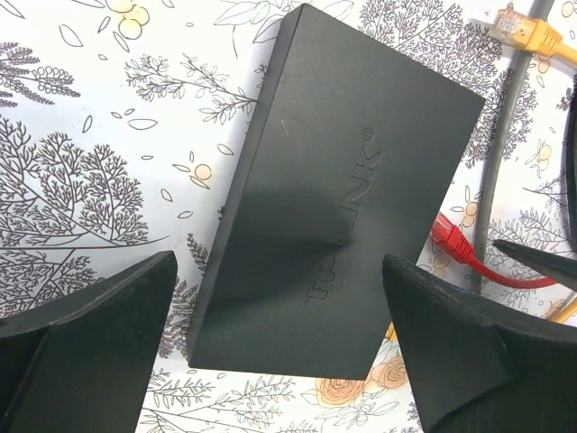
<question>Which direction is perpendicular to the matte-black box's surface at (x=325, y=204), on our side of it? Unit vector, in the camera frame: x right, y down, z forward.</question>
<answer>(0.32, 0.28, -0.91)</answer>
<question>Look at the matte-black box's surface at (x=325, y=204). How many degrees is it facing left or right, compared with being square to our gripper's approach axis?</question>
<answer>Right by 21 degrees.</answer>
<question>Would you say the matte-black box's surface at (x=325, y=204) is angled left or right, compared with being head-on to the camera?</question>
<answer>Right.</answer>
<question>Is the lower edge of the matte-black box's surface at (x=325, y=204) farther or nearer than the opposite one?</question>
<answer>Farther.</answer>
